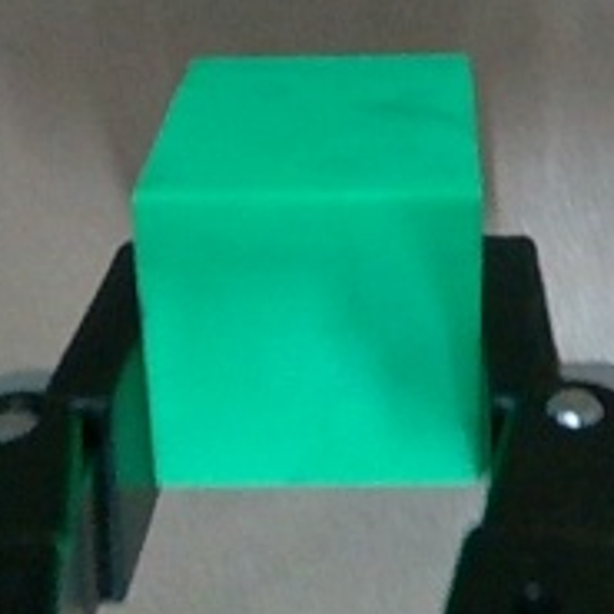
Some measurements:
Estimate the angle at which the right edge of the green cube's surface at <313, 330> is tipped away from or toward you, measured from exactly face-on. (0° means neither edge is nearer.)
toward me by 5°
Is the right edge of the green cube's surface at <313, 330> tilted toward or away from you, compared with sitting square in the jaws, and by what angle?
toward me by 1°
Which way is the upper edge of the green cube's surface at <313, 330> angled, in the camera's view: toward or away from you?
toward me
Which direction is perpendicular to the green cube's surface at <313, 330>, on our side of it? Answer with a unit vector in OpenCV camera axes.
(-0.08, 0.38, -0.92)
